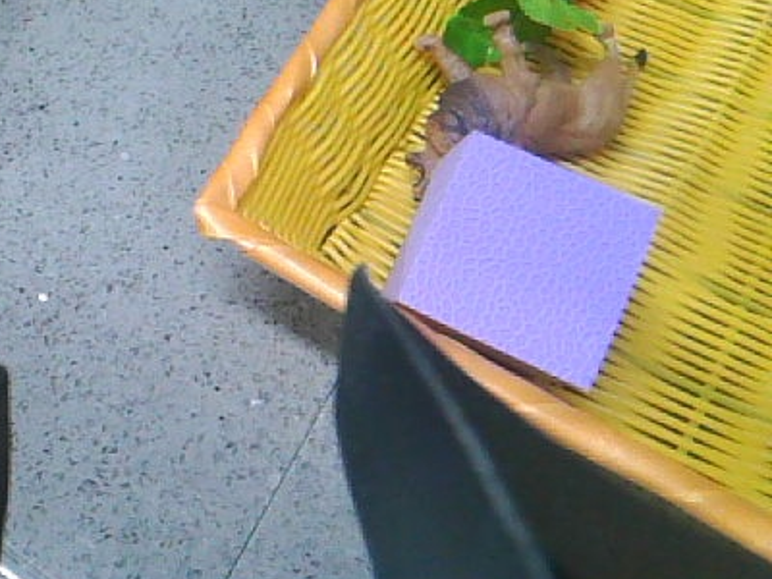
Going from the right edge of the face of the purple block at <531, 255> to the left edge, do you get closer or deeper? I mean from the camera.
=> Closer.
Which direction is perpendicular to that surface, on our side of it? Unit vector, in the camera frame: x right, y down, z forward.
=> x=0.13, y=-0.04, z=-0.99
